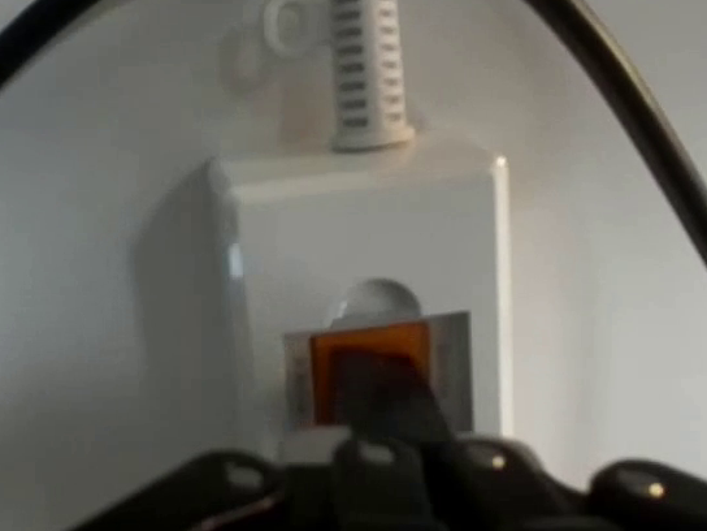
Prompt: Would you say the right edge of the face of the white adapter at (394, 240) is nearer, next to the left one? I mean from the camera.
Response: no

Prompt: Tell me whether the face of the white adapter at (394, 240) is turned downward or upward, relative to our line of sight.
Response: downward

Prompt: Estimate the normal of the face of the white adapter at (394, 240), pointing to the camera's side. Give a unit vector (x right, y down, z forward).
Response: x=0.17, y=0.23, z=-0.96

